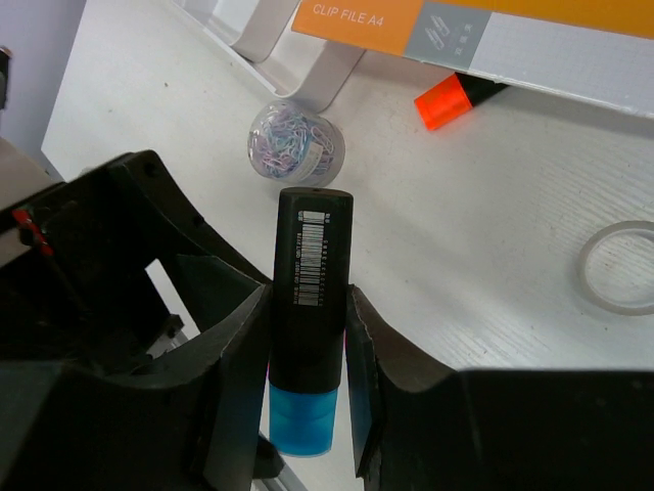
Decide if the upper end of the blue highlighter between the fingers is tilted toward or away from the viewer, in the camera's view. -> Toward the viewer
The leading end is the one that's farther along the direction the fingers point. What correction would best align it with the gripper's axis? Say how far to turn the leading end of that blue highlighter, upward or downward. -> Turn it 55° downward
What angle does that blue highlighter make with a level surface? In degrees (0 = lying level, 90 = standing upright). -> 13°
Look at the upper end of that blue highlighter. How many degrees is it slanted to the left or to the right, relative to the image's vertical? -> 2° to the right
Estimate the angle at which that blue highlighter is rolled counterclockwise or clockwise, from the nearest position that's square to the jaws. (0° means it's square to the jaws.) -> 3° clockwise
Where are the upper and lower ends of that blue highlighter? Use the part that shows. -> (314, 188) and (302, 456)
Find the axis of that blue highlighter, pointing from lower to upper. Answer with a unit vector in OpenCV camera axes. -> (0.05, -0.96, -0.27)
